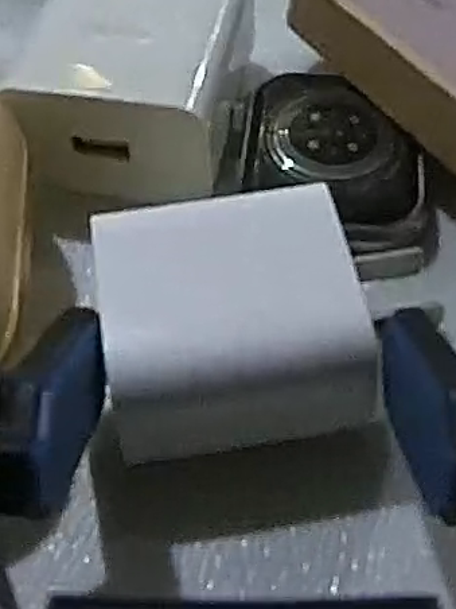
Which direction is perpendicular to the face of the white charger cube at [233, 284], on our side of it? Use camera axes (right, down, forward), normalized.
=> x=-0.04, y=-0.63, z=-0.78
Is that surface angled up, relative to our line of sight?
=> Yes.
